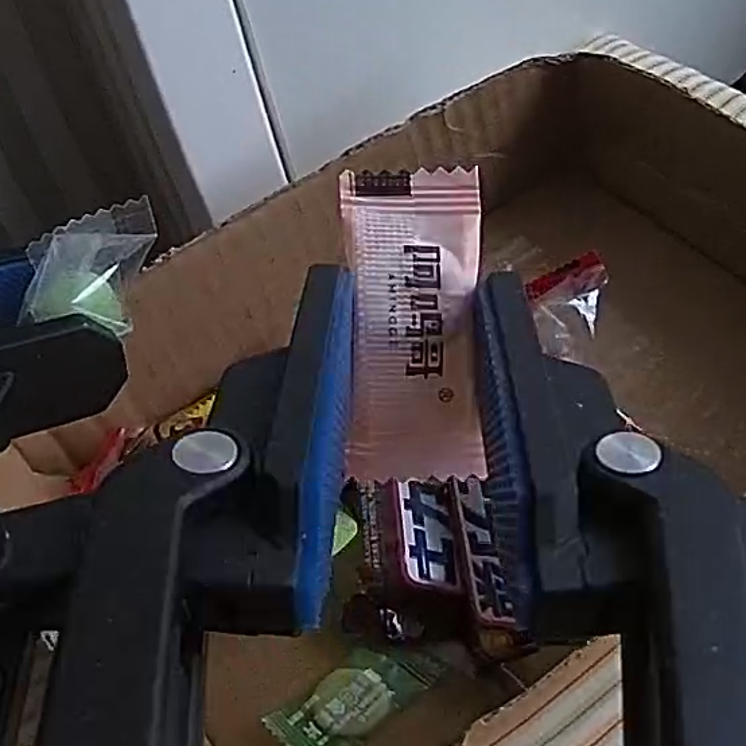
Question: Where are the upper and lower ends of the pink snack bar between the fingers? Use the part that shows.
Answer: 412,170 and 412,482

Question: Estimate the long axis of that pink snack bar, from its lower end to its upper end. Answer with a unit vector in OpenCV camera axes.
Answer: [0.01, -1.00, -0.03]

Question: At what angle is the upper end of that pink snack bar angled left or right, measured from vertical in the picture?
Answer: 0 degrees.

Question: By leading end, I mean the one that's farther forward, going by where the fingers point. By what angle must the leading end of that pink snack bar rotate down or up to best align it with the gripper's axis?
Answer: Turn it down by 57 degrees.

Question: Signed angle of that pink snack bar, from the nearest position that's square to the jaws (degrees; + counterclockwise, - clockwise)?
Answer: 0

